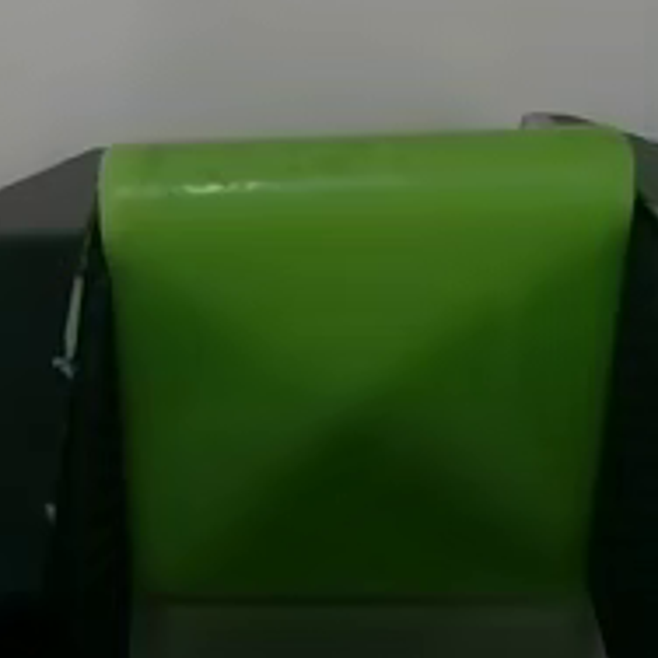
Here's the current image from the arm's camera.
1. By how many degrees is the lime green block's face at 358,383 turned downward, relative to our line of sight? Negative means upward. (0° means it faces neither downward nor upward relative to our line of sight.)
32
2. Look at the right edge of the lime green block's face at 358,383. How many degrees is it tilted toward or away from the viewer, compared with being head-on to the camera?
4° away.
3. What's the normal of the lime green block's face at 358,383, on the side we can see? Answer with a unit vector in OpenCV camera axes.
x=0.05, y=0.49, z=-0.87
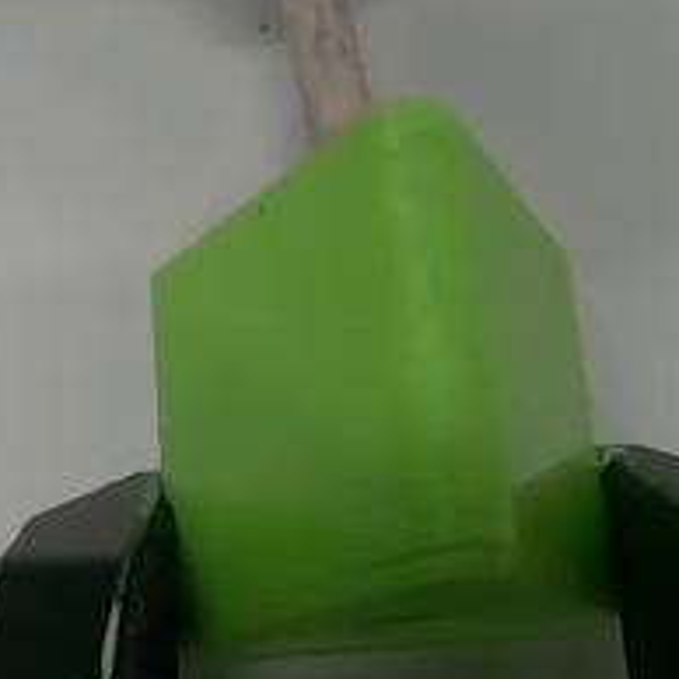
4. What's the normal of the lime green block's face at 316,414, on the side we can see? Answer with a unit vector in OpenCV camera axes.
x=-0.71, y=-0.19, z=-0.67
